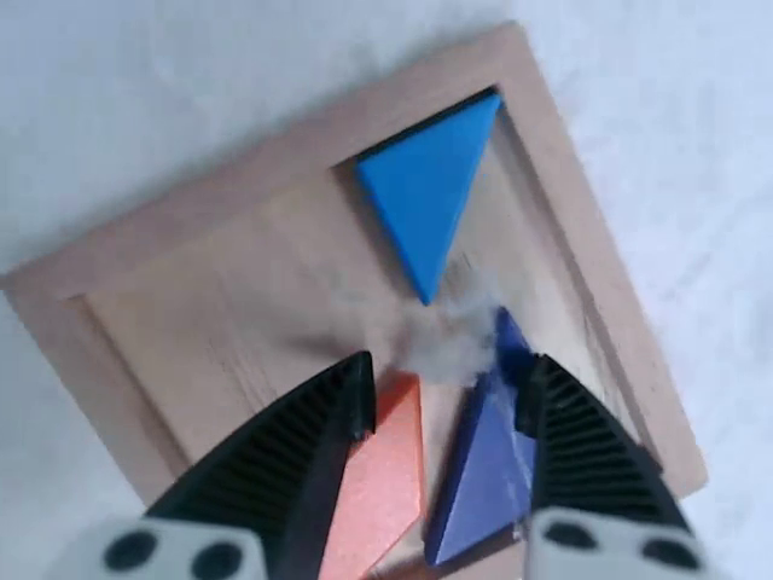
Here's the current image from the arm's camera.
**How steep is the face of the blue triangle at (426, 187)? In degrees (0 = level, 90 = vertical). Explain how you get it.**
Normal (right, down, forward): [0.12, 0.22, -0.97]
Up: [0.11, 0.19, -0.98]
Result: 2 degrees.

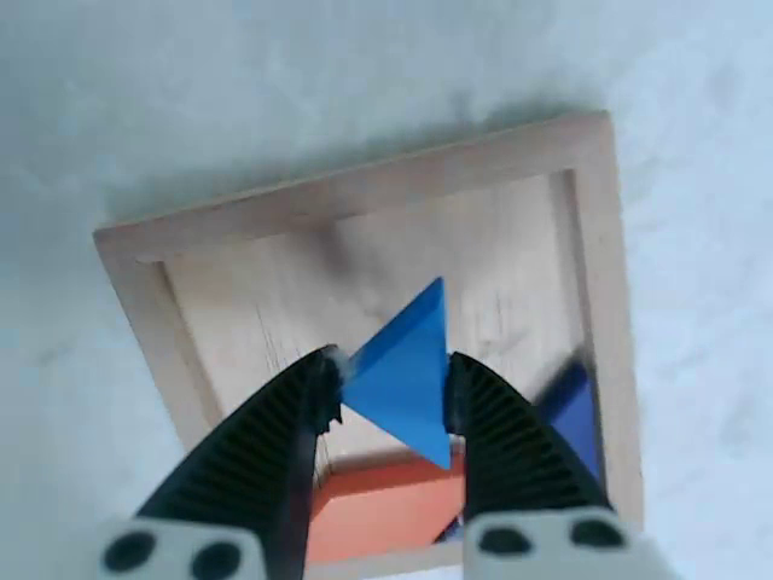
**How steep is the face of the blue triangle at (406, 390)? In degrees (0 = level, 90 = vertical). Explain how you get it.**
Normal (right, down, forward): [0.04, 0.29, -0.96]
Up: [0.01, 0.37, -0.93]
Result: 5 degrees.

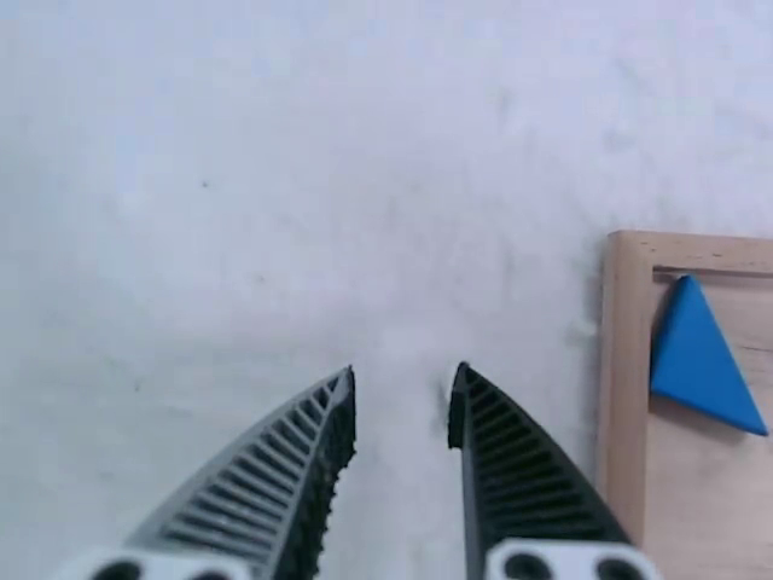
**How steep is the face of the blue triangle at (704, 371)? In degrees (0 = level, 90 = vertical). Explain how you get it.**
Normal (right, down, forward): [-0.01, -0.10, -1.00]
Up: [0.00, -0.09, -1.00]
Result: 1 degree.

